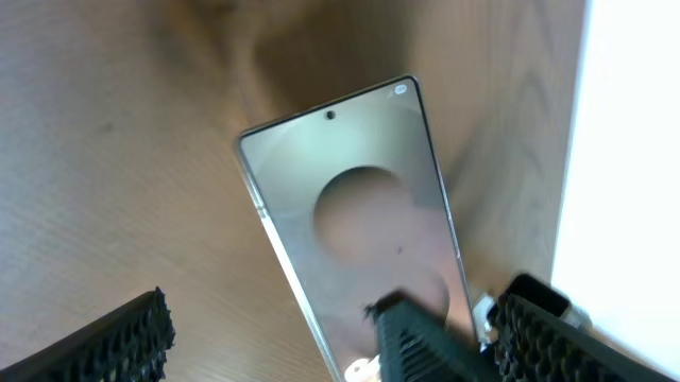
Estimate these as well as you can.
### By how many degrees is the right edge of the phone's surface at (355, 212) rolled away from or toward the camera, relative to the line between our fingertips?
Away from the camera by 16°.

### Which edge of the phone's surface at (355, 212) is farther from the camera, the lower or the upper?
The lower edge.

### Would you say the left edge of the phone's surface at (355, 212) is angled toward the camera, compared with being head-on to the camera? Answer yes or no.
Yes.

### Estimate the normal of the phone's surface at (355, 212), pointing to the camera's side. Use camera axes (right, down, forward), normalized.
[0.26, 0.28, -0.92]

